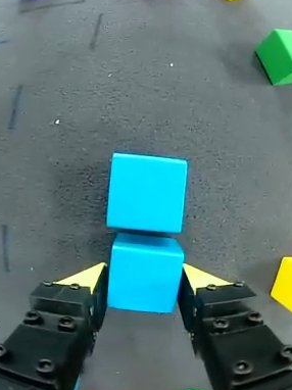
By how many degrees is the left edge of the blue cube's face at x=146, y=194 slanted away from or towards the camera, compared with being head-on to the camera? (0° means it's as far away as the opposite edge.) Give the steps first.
Normal (right, down, forward): (0.04, 0.02, -1.00)
Result: 2 degrees towards the camera

